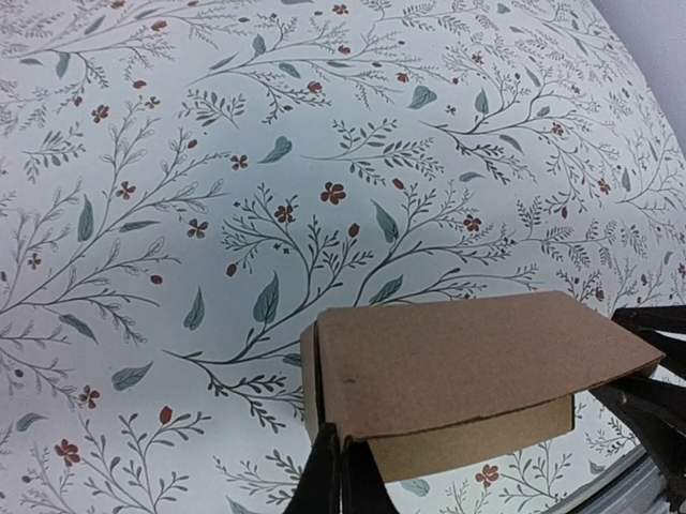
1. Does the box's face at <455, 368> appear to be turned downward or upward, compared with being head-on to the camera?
Upward
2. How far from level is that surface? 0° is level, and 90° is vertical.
58°
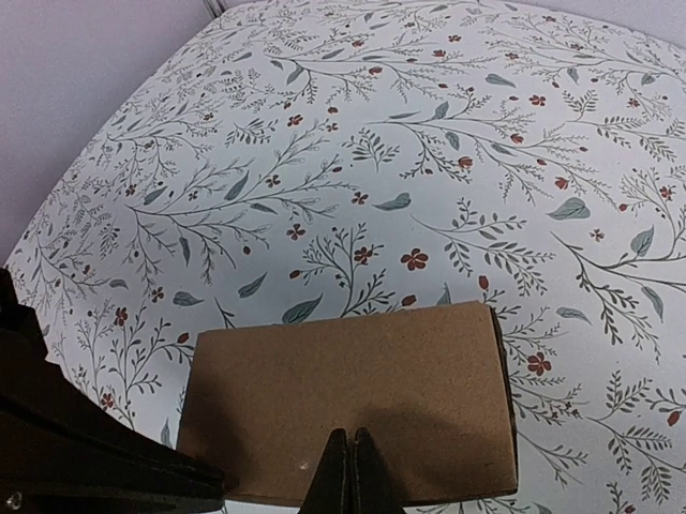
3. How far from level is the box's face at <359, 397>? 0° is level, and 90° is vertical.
10°
